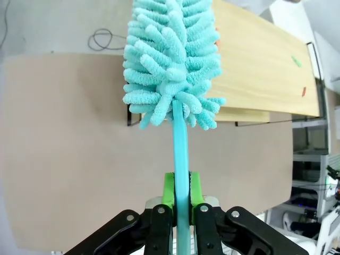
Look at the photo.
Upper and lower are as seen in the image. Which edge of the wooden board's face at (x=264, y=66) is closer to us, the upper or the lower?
the lower edge
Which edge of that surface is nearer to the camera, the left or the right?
the left edge
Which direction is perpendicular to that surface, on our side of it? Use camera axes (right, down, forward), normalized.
(0.36, -0.07, -0.93)
